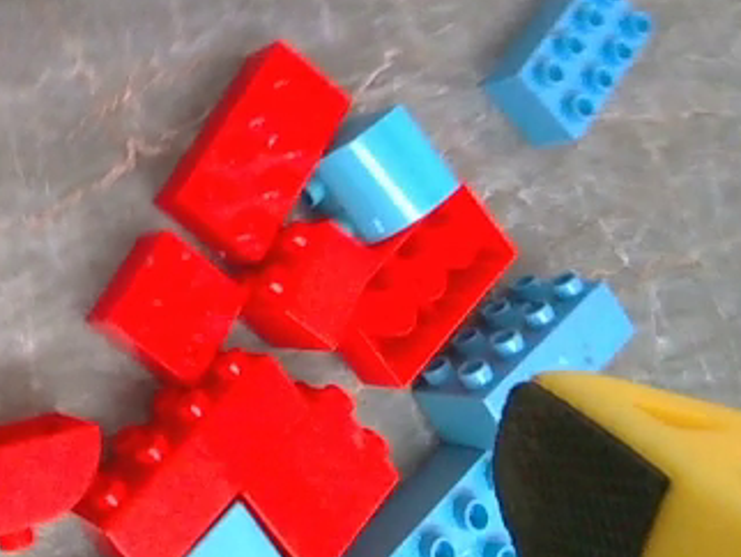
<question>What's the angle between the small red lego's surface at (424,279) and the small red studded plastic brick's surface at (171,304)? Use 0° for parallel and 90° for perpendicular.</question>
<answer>4 degrees.</answer>
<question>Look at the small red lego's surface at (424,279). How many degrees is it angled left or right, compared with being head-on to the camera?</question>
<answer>37 degrees right.</answer>
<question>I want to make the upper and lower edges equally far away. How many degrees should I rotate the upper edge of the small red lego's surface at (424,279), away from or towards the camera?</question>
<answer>Turn it 4 degrees towards the camera.</answer>
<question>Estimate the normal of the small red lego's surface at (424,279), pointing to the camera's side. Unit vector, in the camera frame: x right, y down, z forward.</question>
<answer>x=0.56, y=-0.06, z=-0.82</answer>
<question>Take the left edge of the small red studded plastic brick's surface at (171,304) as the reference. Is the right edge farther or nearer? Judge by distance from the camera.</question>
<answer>Farther.</answer>
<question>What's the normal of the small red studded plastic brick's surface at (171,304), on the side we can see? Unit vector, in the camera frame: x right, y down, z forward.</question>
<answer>x=0.52, y=-0.02, z=-0.85</answer>
